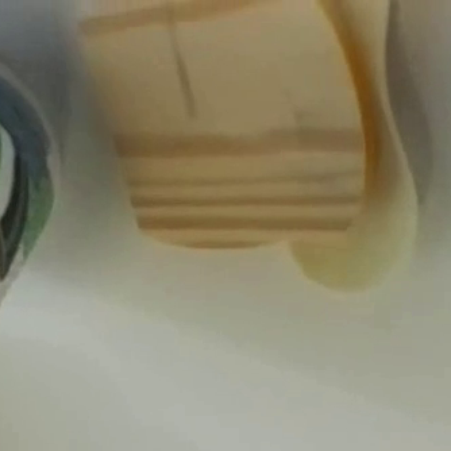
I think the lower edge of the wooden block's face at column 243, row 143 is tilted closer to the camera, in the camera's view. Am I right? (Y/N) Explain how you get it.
Normal (right, down, forward): (-0.34, 0.34, -0.88)
Result: N

